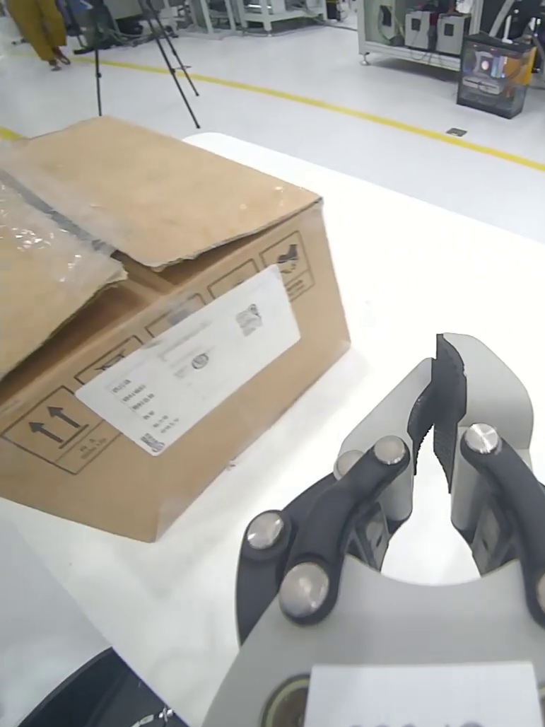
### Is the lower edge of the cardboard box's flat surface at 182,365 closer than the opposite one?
No.

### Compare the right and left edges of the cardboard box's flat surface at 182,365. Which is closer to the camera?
Left.

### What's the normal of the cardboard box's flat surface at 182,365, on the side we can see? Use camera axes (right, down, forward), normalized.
x=0.63, y=0.46, z=-0.63

